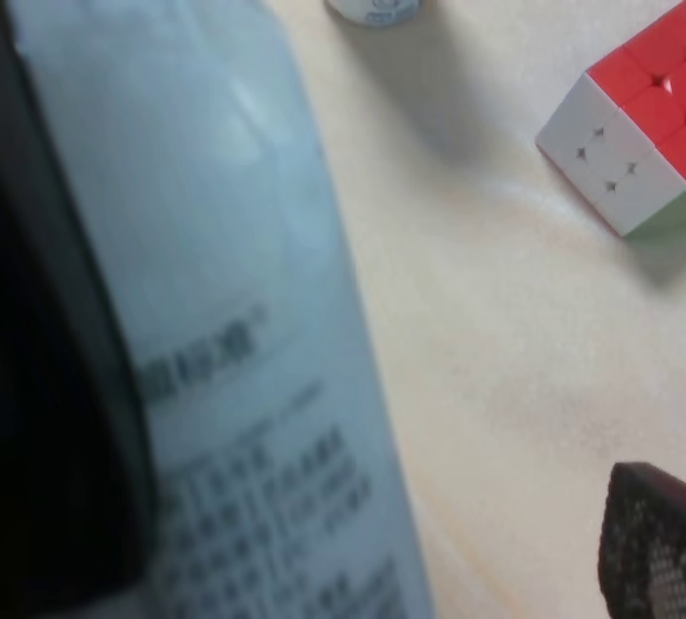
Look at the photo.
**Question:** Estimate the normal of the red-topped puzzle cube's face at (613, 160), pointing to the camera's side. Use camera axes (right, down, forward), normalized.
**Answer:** [-0.78, 0.57, -0.26]

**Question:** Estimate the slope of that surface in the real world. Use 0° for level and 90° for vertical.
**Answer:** 90°

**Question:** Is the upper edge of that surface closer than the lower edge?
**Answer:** Yep

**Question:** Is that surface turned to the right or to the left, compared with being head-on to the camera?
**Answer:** Left

